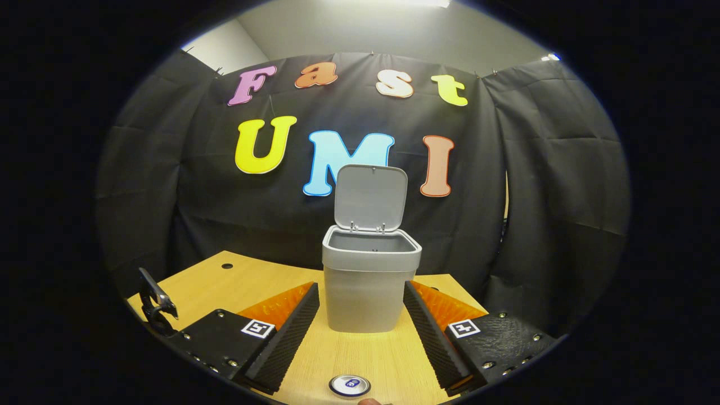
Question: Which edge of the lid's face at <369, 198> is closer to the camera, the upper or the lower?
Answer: upper

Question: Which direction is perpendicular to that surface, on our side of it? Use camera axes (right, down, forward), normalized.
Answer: x=0.02, y=0.26, z=-0.97

